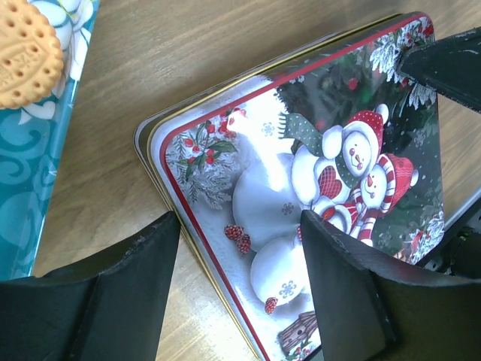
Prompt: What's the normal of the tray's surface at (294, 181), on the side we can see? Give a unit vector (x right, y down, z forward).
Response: [0.45, 0.22, -0.86]

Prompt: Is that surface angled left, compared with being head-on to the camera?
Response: no

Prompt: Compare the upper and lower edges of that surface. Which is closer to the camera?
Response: upper

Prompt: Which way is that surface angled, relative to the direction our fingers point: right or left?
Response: right

